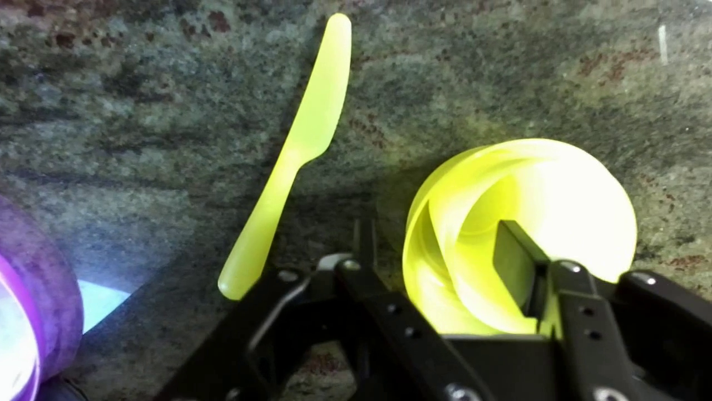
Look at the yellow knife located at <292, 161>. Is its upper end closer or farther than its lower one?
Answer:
Closer.
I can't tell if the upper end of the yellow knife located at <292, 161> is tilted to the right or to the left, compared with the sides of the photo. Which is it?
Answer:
To the right.
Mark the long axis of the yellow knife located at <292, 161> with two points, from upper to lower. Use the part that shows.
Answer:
<357, 22> and <228, 298>
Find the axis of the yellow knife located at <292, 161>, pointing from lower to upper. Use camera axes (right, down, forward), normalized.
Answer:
x=0.45, y=-0.86, z=-0.22
